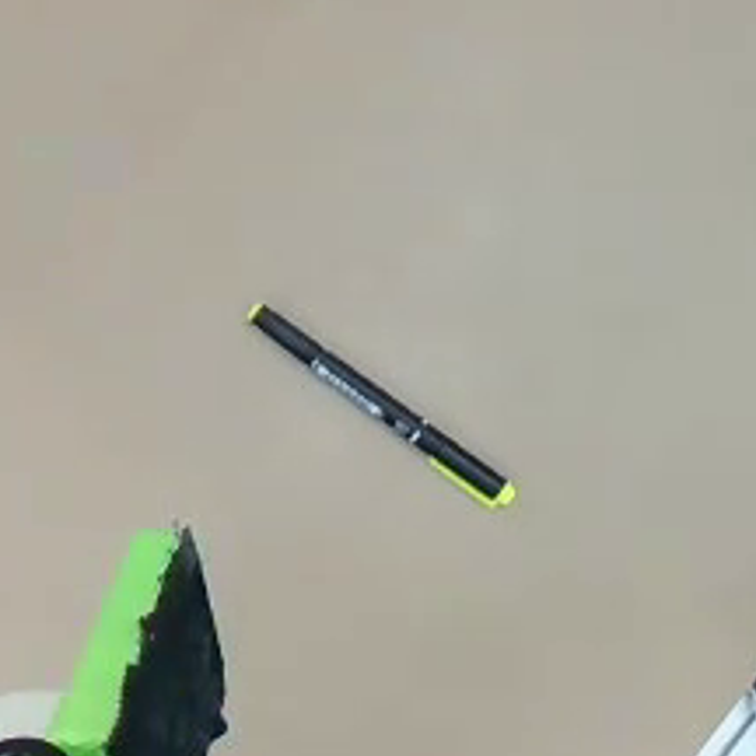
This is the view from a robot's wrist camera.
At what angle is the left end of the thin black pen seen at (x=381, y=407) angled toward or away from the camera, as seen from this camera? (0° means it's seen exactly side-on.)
1 degree toward the camera
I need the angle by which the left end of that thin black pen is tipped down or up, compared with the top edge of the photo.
37 degrees up
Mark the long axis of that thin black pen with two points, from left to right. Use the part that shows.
(x=253, y=309) and (x=512, y=503)
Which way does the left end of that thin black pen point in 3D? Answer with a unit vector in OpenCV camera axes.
(-0.80, -0.60, 0.00)
